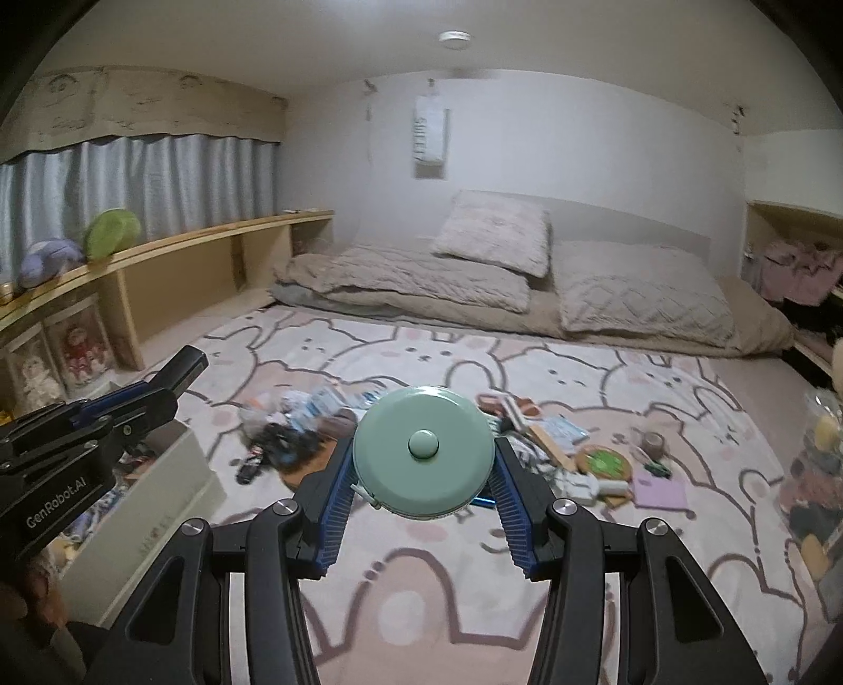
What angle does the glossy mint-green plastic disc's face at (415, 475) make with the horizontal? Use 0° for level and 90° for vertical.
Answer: 29°
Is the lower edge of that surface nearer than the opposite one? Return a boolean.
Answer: true
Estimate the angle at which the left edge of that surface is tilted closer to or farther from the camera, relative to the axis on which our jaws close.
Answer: farther by 1°
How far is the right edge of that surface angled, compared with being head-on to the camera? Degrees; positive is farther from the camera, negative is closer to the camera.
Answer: -2
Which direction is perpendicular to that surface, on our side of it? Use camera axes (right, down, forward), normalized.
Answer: (-0.01, -0.61, -0.79)
